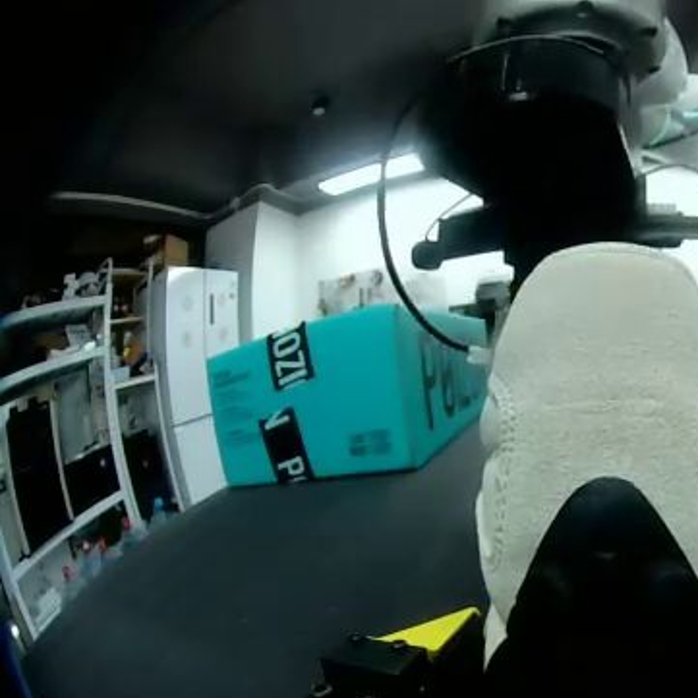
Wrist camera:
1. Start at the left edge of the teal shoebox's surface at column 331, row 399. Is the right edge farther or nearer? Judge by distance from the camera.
Nearer.
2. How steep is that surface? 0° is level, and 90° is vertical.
88 degrees.
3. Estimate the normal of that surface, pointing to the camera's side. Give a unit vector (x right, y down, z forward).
x=-0.50, y=0.05, z=-0.87
